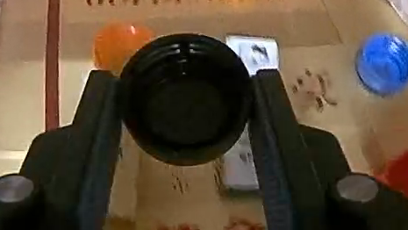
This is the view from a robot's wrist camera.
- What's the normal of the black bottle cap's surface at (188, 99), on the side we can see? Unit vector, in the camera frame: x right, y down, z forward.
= [-0.03, 0.11, -0.99]
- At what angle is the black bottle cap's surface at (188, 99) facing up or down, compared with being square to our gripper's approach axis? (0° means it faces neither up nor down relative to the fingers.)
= up by 27 degrees
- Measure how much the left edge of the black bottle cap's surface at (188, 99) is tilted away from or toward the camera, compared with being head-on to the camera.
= away by 3 degrees
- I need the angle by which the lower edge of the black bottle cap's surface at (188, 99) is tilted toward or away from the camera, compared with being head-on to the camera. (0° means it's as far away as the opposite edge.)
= away by 5 degrees
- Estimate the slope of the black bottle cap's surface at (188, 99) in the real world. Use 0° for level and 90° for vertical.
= 38 degrees
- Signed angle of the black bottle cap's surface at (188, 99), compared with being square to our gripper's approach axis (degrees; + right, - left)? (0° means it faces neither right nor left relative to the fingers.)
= -5
